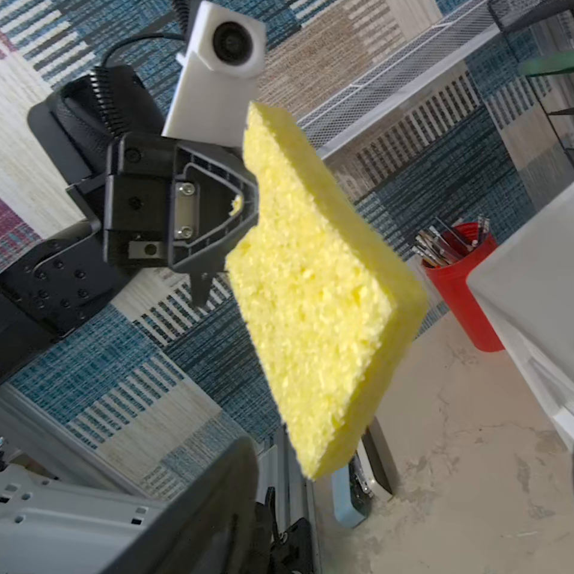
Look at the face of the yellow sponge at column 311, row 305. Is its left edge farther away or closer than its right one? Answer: Farther away.
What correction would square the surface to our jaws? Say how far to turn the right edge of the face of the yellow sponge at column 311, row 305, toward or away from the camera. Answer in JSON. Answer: {"turn": "away", "degrees": 47}
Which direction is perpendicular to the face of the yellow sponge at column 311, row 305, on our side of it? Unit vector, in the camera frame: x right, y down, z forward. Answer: x=-0.90, y=0.04, z=-0.43
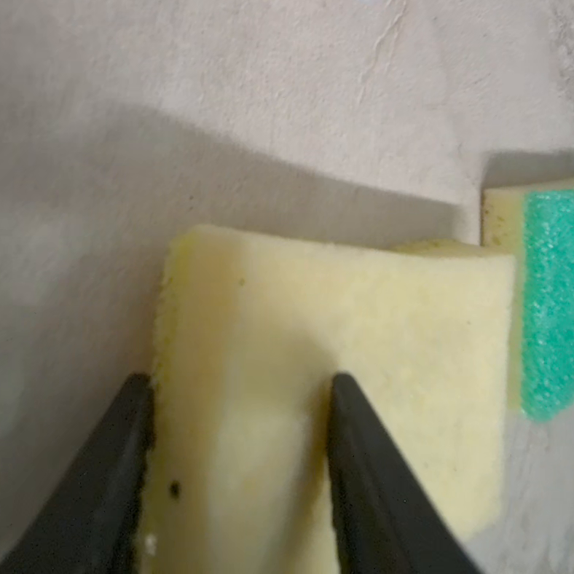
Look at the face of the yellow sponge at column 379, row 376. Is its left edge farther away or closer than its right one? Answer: Closer.
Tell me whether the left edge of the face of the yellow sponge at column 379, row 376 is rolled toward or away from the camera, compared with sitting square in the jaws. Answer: Toward.
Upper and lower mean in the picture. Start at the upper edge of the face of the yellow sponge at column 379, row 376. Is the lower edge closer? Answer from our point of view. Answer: No.
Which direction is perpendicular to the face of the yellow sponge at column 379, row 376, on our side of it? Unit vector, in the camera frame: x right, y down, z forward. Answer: x=0.67, y=0.21, z=-0.71
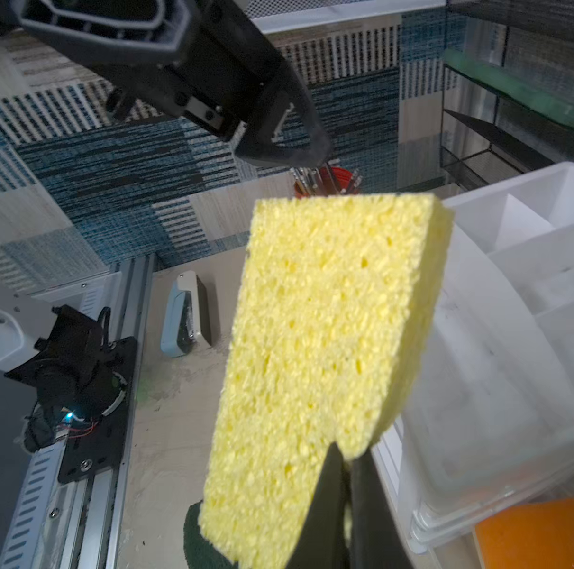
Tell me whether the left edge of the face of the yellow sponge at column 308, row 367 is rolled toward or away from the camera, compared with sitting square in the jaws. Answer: Away.
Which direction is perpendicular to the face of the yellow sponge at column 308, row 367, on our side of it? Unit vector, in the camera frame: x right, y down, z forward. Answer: x=-0.71, y=-0.13, z=-0.69
